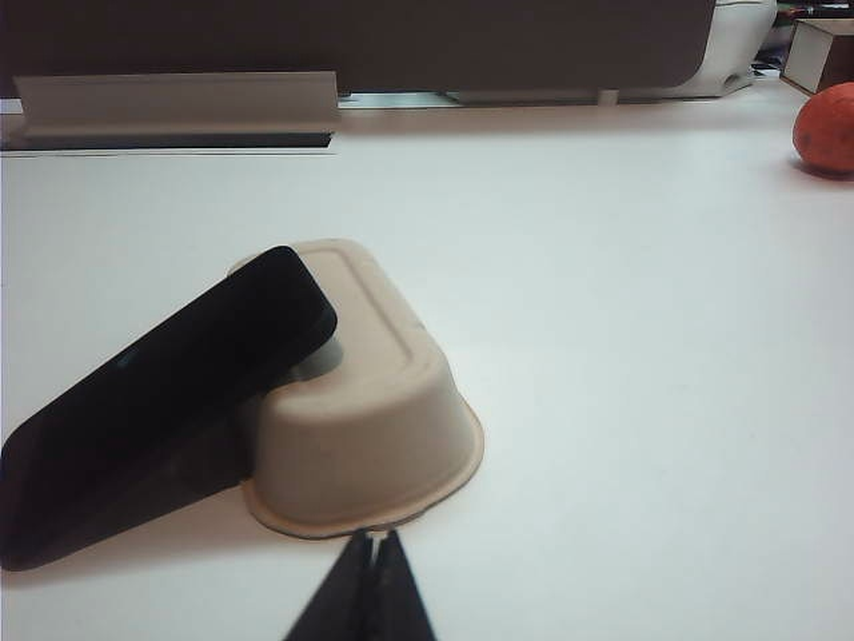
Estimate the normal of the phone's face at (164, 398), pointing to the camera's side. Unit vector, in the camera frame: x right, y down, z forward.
[-0.40, -0.64, -0.65]
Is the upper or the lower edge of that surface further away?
Upper
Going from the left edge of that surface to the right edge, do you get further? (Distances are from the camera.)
No
